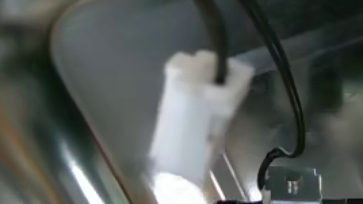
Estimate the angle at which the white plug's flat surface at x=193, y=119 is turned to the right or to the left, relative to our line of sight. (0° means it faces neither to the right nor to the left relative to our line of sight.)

11° left

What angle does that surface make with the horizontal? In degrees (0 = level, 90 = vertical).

1°

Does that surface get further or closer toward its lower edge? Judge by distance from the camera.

further

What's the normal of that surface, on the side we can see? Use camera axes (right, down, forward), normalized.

(-0.18, 0.52, -0.84)

